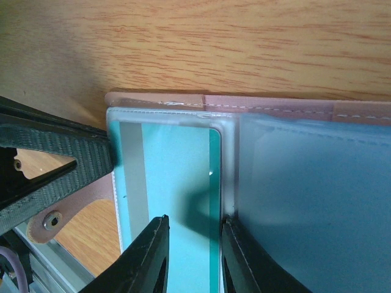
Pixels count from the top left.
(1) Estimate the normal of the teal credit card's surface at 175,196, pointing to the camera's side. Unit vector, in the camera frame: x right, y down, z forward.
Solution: [-0.52, 0.22, -0.83]
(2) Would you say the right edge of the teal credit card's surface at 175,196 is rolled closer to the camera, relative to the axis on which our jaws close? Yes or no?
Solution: yes
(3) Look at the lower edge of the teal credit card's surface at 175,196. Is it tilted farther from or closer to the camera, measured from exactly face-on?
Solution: farther
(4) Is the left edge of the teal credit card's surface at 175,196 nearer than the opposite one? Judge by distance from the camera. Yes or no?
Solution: no
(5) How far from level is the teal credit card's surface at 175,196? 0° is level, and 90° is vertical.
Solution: 3 degrees
